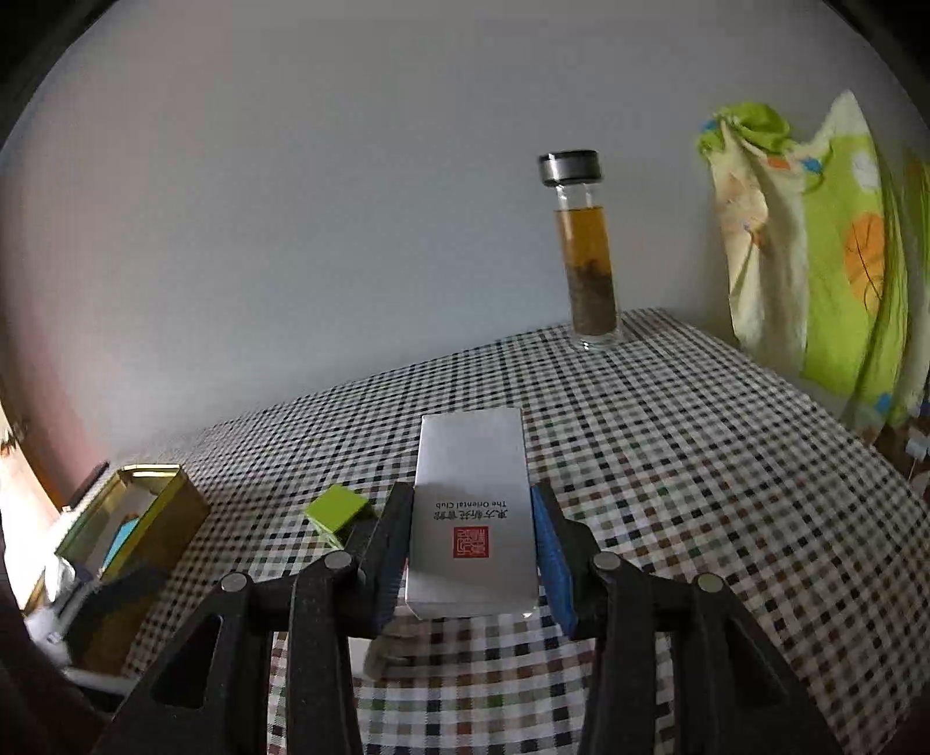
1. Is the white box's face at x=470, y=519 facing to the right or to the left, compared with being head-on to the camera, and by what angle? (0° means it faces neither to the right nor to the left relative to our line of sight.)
5° to the left
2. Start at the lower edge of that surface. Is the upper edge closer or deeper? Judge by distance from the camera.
Deeper
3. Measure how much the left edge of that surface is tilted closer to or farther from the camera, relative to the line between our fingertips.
5° farther from the camera
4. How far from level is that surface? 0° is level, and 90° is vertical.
20°
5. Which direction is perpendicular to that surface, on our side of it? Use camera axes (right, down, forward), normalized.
[-0.09, -0.71, -0.70]
